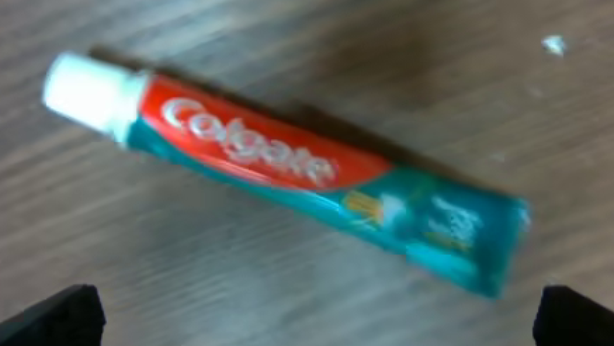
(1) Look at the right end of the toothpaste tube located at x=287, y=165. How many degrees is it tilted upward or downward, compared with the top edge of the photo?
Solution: down by 21 degrees
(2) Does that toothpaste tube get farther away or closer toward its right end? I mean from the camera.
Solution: farther away
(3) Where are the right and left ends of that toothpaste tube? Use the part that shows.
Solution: x=516, y=255 and x=49, y=72
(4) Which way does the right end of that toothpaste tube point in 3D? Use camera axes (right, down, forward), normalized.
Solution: [0.91, 0.35, 0.23]
